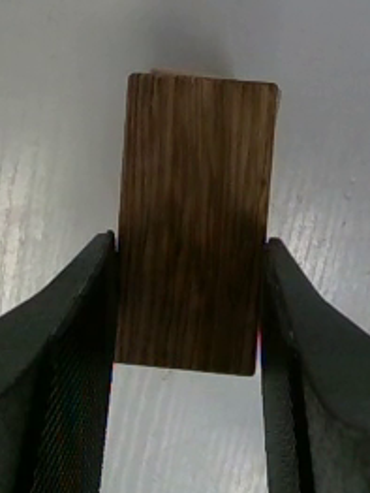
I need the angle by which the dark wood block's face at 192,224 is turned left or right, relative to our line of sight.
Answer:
left by 1 degree
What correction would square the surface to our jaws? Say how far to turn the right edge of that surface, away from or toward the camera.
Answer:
turn it toward the camera by 2 degrees
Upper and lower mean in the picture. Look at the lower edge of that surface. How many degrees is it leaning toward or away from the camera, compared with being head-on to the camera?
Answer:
away from the camera by 8 degrees
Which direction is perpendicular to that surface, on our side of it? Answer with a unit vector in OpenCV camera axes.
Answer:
[-0.02, 0.16, -0.99]
